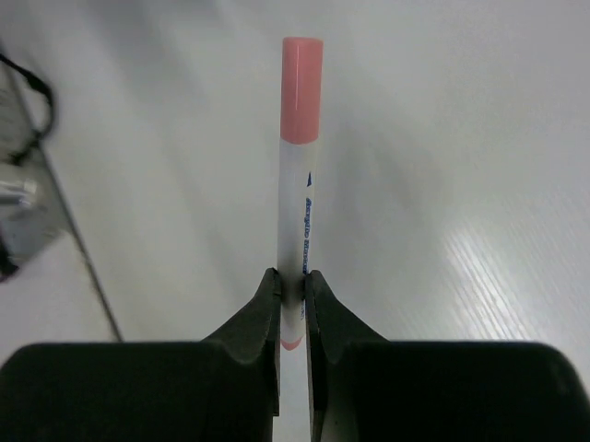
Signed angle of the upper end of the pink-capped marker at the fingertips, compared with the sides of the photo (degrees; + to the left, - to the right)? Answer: -2
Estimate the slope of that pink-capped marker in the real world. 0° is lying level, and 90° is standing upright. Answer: 27°.
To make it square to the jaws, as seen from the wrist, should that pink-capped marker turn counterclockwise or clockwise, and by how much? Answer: Turn it counterclockwise by 2°.
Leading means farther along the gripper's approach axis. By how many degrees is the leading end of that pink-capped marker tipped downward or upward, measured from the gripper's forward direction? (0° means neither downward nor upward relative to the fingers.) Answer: Upward by 70°.
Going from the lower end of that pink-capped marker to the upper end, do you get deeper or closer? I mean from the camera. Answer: Closer.
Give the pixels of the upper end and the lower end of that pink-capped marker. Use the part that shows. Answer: <302, 37> and <291, 350>
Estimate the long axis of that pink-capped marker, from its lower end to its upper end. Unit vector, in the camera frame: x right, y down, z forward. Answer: (0.03, -0.88, -0.47)
